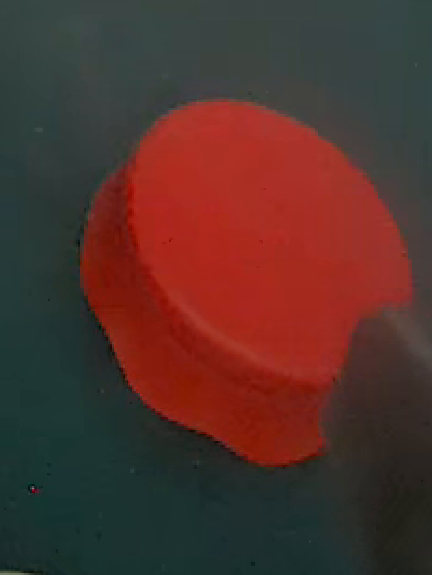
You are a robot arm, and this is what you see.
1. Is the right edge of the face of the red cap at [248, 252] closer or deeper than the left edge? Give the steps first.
Normal (right, down, forward): (0.38, -0.38, -0.84)
Result: deeper
